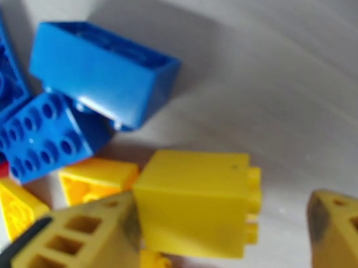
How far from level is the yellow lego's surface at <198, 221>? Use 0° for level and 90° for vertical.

4 degrees.

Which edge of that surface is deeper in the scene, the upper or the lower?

The lower edge.

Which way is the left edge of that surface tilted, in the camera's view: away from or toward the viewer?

Away from the viewer.

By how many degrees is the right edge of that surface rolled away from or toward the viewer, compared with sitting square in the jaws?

4 degrees toward the viewer.

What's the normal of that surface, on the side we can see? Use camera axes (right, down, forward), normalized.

[-0.25, 0.31, -0.92]

